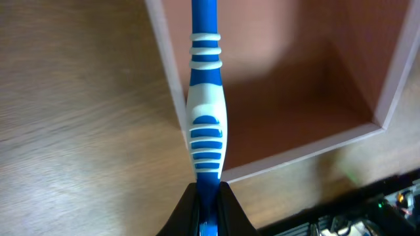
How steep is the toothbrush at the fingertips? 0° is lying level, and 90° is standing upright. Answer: 20°
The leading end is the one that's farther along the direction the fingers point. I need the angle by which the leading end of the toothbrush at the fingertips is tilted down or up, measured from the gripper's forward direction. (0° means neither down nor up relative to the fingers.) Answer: Up by 74°
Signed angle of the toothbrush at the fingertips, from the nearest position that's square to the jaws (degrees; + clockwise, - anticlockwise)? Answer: -1
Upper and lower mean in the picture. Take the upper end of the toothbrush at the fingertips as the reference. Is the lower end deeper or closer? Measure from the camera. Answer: Deeper
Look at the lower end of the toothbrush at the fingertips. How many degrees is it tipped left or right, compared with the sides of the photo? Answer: Right by 1°
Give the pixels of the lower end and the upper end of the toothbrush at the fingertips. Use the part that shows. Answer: x=208, y=235 and x=203, y=0
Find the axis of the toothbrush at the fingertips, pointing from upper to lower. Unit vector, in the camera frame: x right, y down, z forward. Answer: x=0.01, y=0.98, z=0.17
